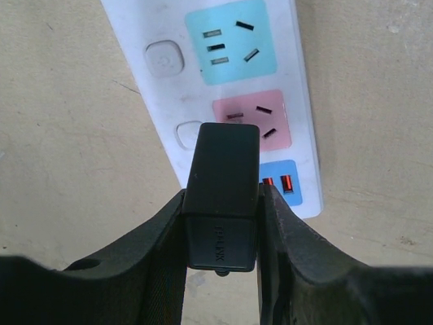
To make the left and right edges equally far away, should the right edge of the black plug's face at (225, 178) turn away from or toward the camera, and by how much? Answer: turn it 1° away from the camera
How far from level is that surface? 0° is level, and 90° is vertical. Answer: 85°
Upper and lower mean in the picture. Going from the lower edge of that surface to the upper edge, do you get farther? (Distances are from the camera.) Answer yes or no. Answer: yes
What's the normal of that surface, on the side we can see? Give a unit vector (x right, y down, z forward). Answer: (-0.03, -0.72, -0.69)
